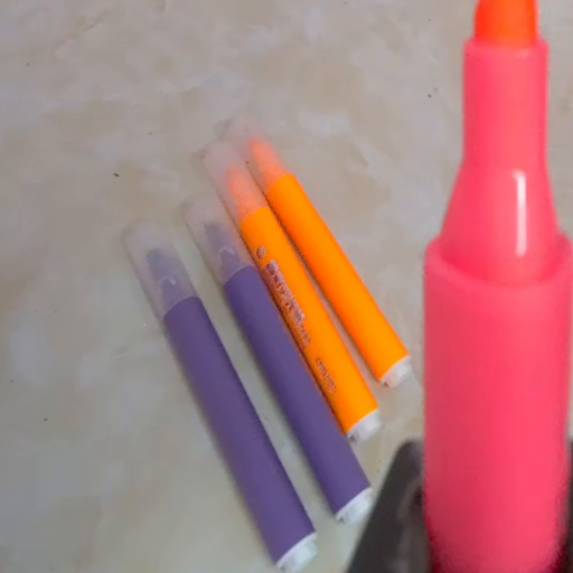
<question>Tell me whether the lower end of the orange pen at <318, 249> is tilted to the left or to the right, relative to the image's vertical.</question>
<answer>Right</answer>
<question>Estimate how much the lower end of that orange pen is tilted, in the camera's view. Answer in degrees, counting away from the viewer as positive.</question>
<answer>-20</answer>
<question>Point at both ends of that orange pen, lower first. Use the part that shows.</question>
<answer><401, 384> and <238, 117></answer>
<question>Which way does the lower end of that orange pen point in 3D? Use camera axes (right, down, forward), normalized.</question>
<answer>[0.51, 0.80, -0.32]</answer>
